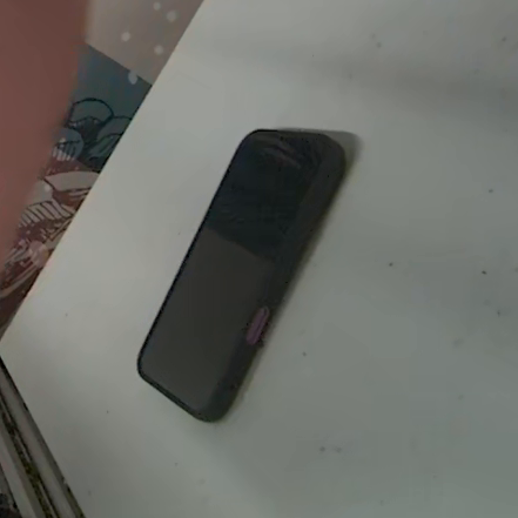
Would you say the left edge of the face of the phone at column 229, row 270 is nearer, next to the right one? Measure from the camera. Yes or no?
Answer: no
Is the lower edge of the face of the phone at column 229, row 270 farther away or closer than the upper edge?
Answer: closer
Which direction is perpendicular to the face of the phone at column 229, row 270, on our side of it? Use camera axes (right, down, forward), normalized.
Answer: x=-0.69, y=-0.42, z=-0.60
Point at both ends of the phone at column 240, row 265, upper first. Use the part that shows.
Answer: column 308, row 127 and column 172, row 402
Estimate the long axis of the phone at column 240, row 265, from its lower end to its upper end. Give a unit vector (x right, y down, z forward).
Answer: x=0.45, y=-0.89, z=0.11
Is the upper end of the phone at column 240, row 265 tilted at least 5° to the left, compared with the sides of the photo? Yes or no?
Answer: no
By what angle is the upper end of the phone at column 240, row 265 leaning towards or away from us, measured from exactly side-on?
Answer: away from us by 5°
